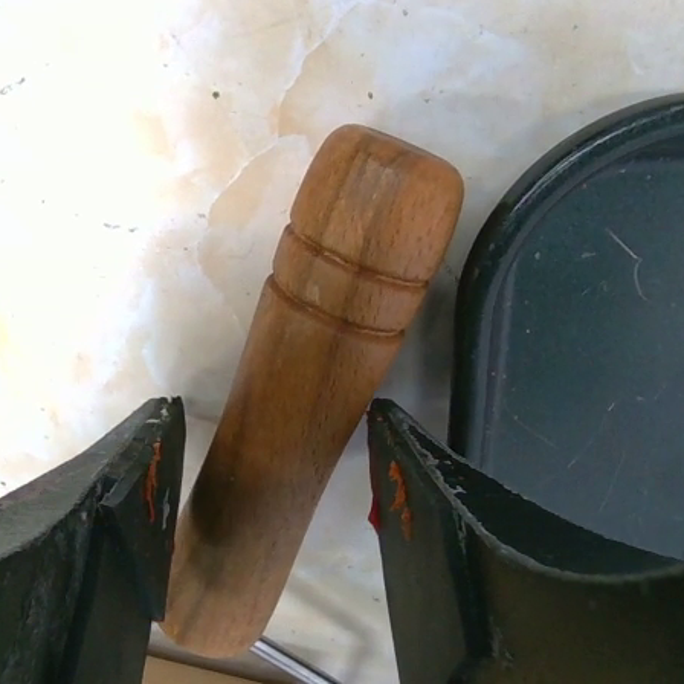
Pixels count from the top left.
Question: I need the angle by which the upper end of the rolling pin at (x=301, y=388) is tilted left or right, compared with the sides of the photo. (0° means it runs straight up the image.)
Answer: right by 23 deg

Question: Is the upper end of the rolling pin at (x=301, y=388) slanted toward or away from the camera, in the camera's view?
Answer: toward the camera

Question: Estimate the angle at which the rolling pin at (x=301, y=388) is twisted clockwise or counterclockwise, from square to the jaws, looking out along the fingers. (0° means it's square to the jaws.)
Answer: clockwise by 21 deg

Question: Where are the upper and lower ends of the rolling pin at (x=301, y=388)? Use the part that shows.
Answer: (x=403, y=142) and (x=191, y=649)

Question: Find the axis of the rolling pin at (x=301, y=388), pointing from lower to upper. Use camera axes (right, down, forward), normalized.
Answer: (0.37, -0.85, -0.37)

